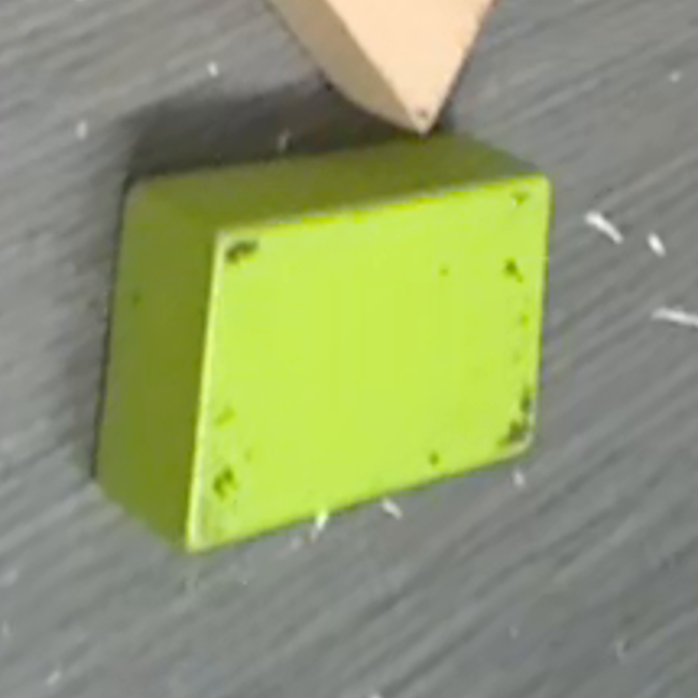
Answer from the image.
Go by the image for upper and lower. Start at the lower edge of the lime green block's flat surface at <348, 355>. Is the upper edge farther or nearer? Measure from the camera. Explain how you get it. Normal (right, down, forward): (0.73, 0.35, -0.59)
Result: Nearer
